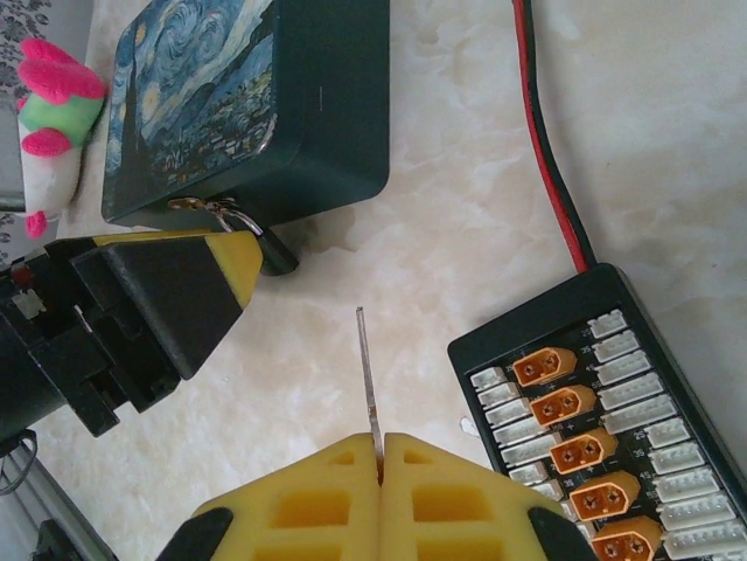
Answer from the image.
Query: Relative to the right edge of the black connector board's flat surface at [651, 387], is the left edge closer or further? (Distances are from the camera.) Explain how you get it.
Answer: Normal (right, down, forward): x=-0.65, y=-0.10, z=-0.75
Result: Further
